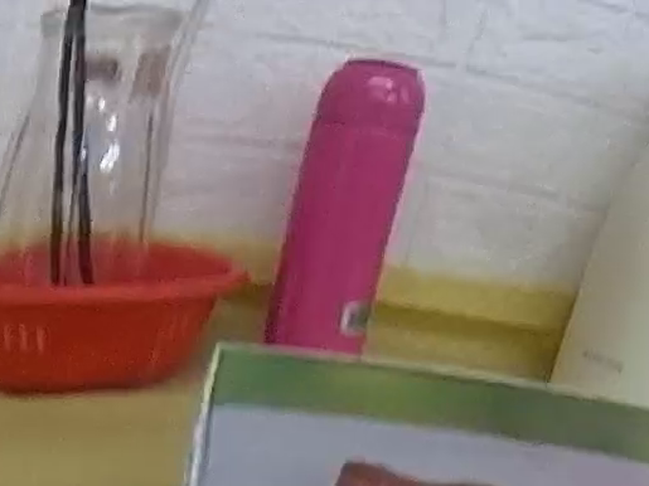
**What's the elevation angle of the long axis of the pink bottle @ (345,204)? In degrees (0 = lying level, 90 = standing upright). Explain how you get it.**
Ends: lower (306,350); upper (392,61)
Axis, upper to lower (right, down, forward): [-0.21, 0.97, 0.07]
Up: [0.18, -0.97, -0.14]
Result: 86°

